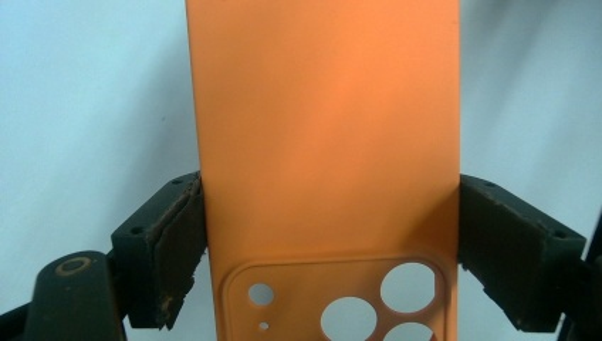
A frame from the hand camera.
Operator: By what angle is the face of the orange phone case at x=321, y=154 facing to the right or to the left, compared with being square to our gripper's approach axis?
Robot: 0 degrees
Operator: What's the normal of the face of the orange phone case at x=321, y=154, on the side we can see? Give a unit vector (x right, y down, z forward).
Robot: x=-0.01, y=0.08, z=-1.00
